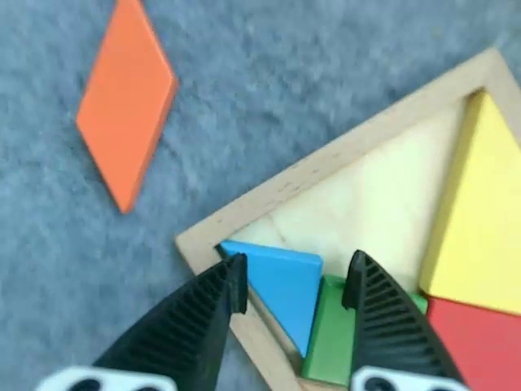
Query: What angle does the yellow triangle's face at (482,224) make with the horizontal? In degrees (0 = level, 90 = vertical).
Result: 0°
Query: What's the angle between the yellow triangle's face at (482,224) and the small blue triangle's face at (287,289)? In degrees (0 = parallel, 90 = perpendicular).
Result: 5°
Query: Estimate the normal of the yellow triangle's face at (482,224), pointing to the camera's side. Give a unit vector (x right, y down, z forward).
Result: x=-0.01, y=0.06, z=-1.00
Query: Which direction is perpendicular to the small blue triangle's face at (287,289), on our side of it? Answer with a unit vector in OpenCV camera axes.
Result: x=-0.08, y=0.11, z=-0.99
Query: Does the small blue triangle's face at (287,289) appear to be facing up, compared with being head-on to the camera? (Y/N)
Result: N
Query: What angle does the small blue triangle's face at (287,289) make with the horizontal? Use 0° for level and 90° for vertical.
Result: 5°
